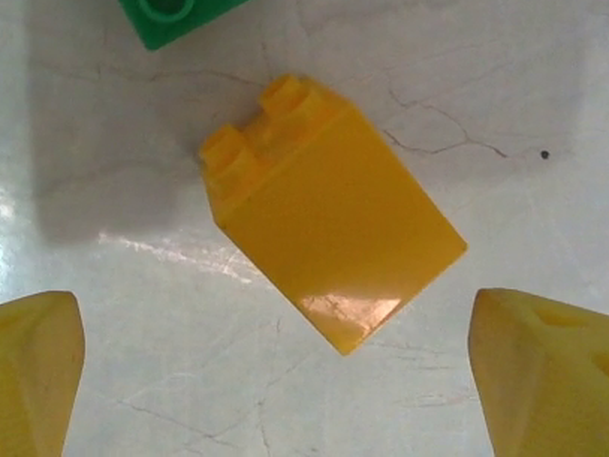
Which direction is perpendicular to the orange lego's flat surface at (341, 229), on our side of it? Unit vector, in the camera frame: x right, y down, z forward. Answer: (0.23, 0.37, -0.90)
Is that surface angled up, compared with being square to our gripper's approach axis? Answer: Yes.
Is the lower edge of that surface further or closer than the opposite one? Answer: Further.
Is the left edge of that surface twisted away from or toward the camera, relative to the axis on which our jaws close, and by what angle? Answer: Toward the camera by 10 degrees.
